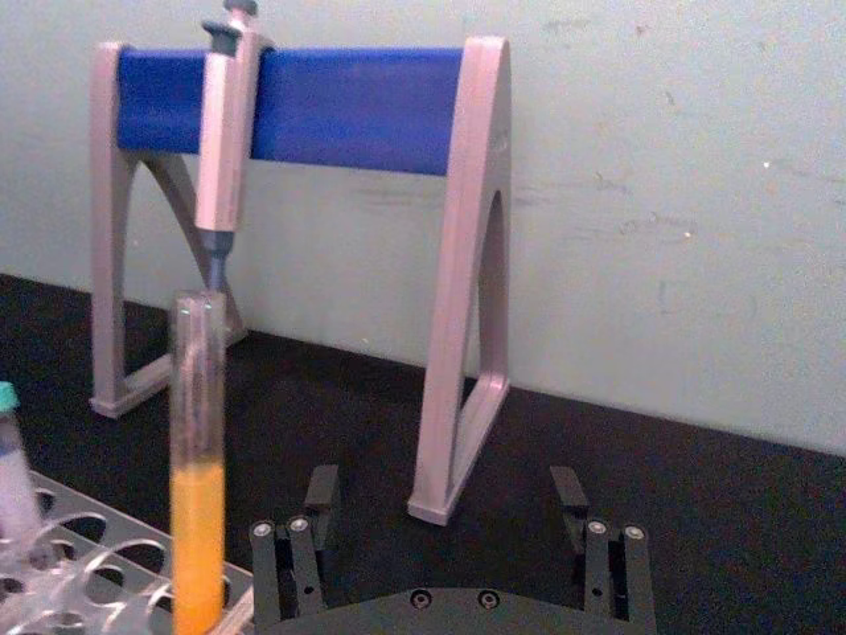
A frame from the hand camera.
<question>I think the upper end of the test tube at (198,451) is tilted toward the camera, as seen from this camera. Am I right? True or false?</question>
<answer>True</answer>
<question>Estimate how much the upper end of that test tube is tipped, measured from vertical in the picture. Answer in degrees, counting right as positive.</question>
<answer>0</answer>
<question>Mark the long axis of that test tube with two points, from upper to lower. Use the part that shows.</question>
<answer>(199,291) and (199,634)</answer>
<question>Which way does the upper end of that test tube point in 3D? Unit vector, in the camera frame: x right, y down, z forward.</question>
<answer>x=0.05, y=-0.99, z=-0.10</answer>
